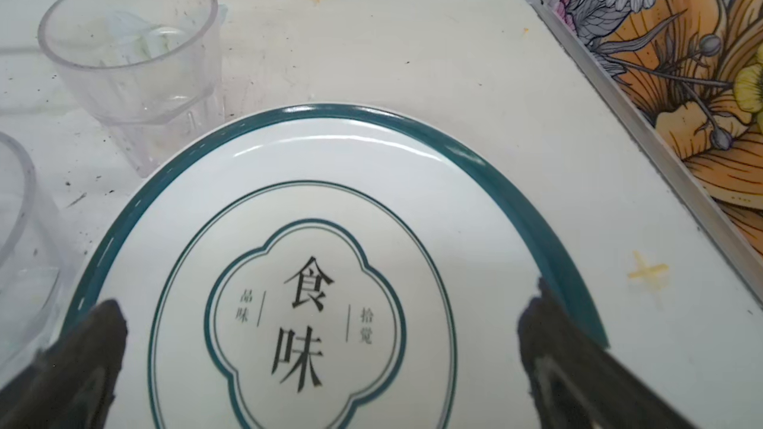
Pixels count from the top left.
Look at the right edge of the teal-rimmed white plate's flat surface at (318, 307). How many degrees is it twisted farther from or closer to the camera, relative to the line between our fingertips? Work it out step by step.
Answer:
Normal (right, down, forward): [0.10, -0.47, -0.88]
Line between the fingertips: [0.99, -0.03, 0.15]
Result: 1° closer to the camera
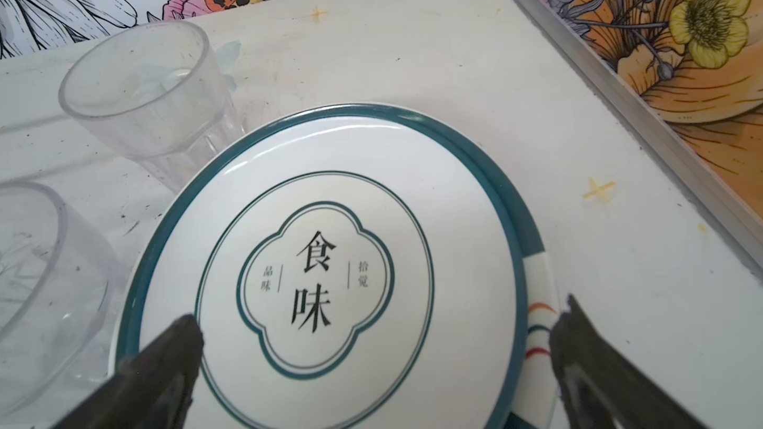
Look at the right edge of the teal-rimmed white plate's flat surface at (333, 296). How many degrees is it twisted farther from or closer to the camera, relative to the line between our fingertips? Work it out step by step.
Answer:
Normal (right, down, forward): [-0.12, -0.44, -0.89]
Line between the fingertips: [1.00, -0.01, 0.03]
Result: 8° closer to the camera
